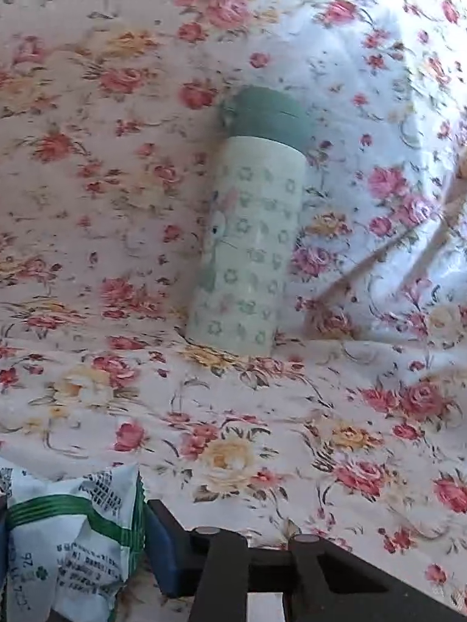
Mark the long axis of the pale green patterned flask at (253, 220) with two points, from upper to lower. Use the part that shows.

(268, 88) and (228, 354)

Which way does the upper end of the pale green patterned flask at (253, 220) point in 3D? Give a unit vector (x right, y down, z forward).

x=0.21, y=-0.97, z=-0.09

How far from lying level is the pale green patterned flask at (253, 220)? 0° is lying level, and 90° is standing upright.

73°

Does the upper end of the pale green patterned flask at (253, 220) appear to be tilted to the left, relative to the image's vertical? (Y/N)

N

